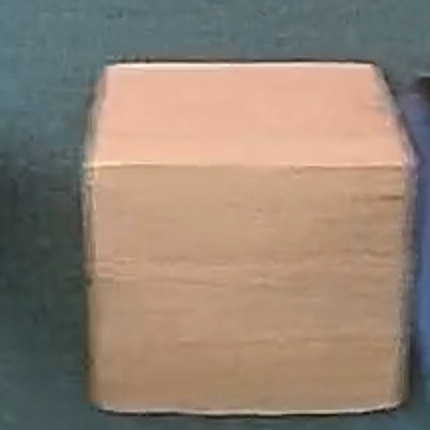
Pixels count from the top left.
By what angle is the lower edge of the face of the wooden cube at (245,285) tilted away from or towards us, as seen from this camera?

31° away from us.

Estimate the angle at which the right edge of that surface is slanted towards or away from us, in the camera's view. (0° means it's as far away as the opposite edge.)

0°.

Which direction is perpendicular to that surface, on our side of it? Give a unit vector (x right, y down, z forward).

x=-0.03, y=0.46, z=-0.89

